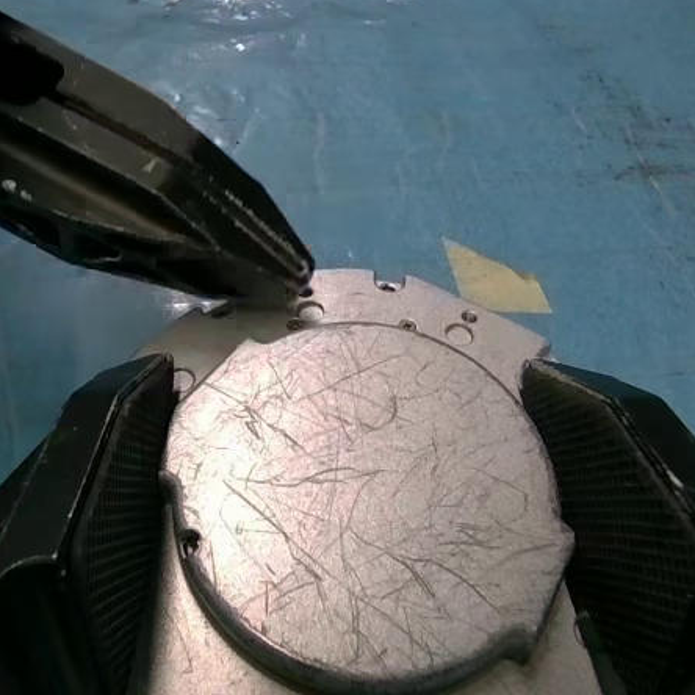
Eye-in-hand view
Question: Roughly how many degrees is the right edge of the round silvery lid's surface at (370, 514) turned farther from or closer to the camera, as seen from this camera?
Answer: farther by 7°

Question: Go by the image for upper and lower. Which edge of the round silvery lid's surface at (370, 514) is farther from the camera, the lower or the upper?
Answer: upper

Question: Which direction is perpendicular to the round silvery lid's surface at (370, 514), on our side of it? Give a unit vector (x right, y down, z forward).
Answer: (0.07, -0.66, -0.74)

